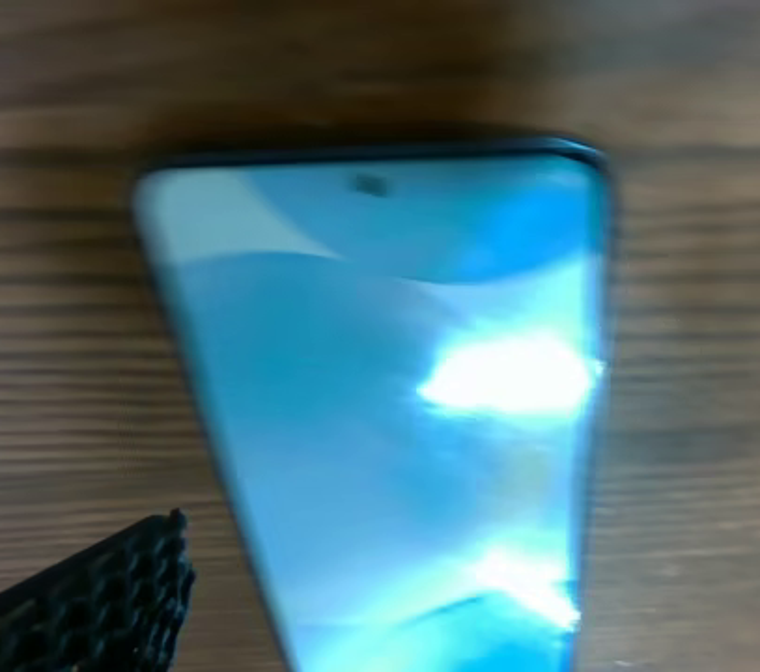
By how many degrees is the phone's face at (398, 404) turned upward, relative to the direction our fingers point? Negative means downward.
-5
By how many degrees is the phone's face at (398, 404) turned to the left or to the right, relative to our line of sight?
left by 6°
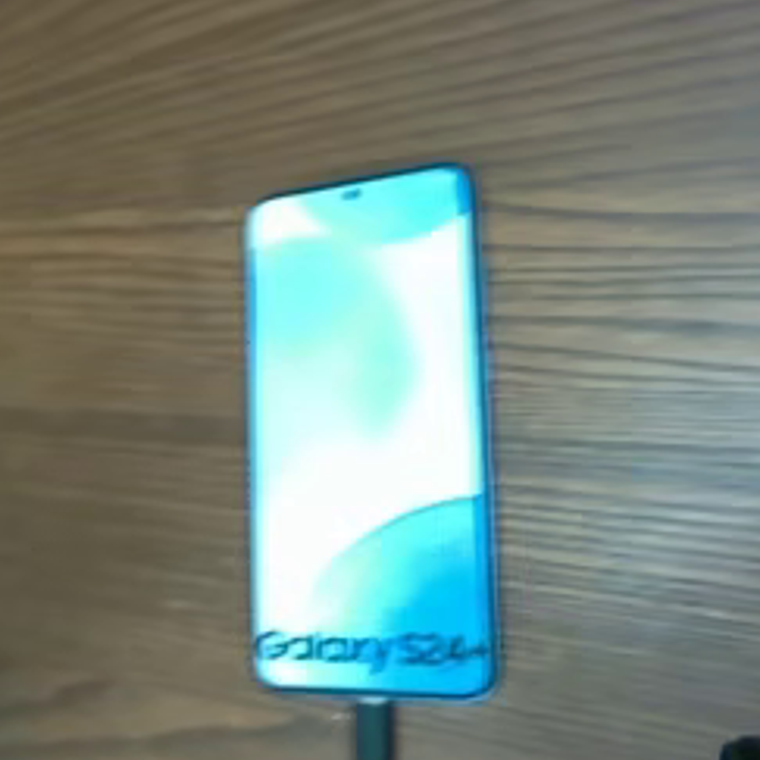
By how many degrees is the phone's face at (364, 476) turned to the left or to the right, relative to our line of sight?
left by 20°
